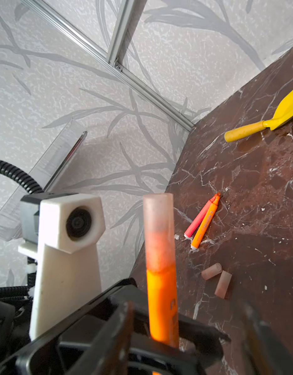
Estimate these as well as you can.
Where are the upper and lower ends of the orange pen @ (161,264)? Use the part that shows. (159,193) and (164,349)
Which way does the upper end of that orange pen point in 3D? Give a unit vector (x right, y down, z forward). x=-0.04, y=-0.99, z=-0.10
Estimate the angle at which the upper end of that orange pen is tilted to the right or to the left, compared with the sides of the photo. left by 2 degrees
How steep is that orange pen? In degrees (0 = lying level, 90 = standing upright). 33 degrees
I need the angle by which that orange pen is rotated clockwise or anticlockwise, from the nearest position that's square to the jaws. anticlockwise by 1 degree
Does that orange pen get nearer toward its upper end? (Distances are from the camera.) yes
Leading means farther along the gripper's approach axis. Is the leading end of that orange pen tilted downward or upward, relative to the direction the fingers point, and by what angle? up by 70 degrees
